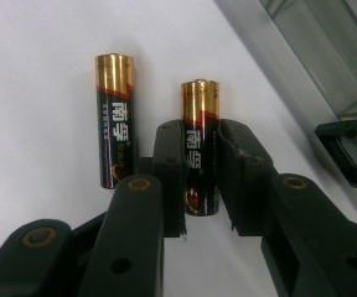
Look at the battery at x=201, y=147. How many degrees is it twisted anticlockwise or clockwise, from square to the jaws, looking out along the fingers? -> Anticlockwise by 1 deg
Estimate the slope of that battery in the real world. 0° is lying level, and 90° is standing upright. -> 0 deg
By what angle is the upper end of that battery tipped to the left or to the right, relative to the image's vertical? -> Left by 1 deg
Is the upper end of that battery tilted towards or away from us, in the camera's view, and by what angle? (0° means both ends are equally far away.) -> Towards by 7 deg
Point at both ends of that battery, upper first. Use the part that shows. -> x=200, y=79 and x=202, y=216
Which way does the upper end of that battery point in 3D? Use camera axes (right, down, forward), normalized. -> x=-0.02, y=-0.99, z=-0.11
